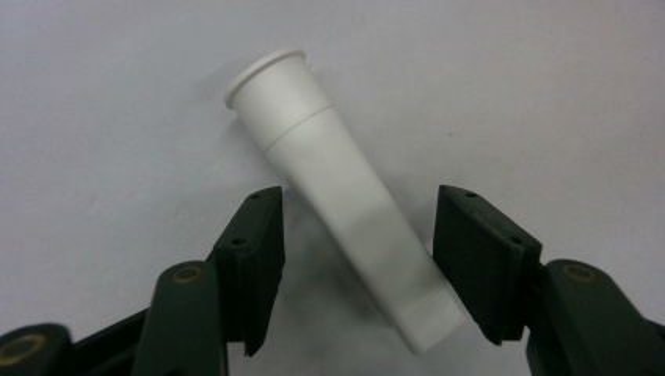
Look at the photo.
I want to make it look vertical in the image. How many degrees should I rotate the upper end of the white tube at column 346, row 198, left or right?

Turn it 36 degrees right

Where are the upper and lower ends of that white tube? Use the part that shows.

column 251, row 66 and column 444, row 337

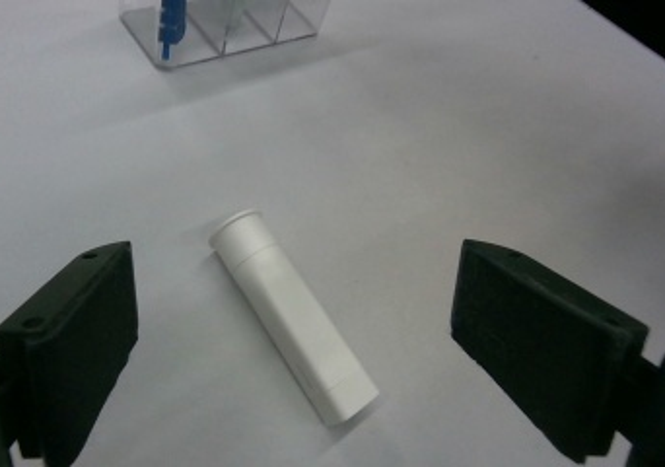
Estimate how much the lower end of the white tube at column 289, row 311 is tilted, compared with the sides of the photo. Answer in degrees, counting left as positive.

-32

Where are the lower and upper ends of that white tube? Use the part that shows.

column 354, row 414 and column 230, row 217

